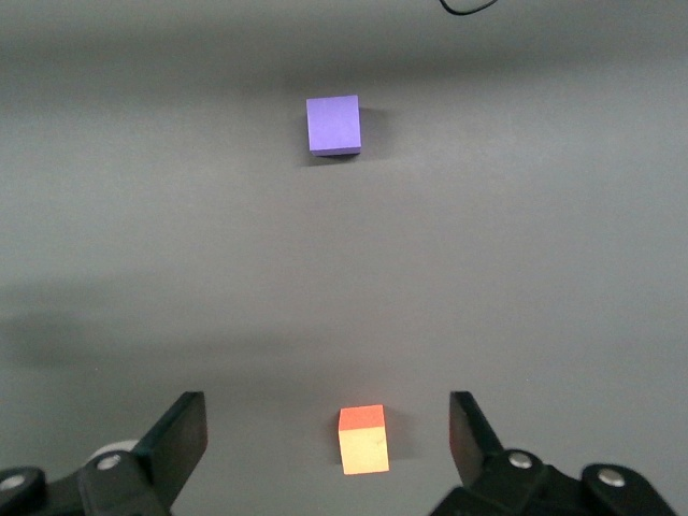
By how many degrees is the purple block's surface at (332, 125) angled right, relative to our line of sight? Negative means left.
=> -3
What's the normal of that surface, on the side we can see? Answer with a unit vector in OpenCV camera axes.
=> [-0.02, 0.13, -0.99]
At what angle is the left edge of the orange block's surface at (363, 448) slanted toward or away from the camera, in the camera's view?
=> 0°.
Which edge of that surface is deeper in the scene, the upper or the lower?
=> The lower edge.
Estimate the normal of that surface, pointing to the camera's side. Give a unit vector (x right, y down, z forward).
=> [-0.05, 0.08, -1.00]
